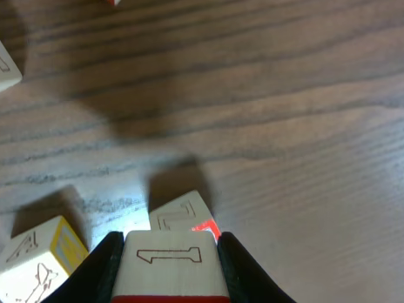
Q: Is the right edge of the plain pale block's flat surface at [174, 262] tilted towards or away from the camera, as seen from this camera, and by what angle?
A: Away by 4 degrees.
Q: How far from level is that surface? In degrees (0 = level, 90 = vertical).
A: 86 degrees.
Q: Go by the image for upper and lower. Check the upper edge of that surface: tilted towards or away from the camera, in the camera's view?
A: Away.
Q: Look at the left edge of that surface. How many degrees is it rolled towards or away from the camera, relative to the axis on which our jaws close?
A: Towards by 1 degree.
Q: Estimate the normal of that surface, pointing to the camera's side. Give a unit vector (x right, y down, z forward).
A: [0.07, -0.93, -0.36]
